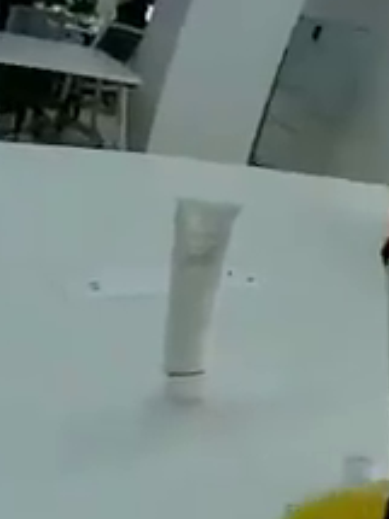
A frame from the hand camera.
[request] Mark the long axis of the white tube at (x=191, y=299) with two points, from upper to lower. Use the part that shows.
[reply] (x=206, y=198) and (x=182, y=400)
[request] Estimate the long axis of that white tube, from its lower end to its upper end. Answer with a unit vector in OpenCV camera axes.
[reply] (0.14, -0.91, -0.39)
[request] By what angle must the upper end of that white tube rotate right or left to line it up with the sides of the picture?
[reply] turn it 7° left
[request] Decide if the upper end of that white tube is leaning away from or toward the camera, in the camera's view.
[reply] toward
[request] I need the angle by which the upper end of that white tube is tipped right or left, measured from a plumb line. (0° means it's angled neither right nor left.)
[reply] 2° left
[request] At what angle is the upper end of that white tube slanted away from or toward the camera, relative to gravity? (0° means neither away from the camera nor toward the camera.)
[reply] 1° away
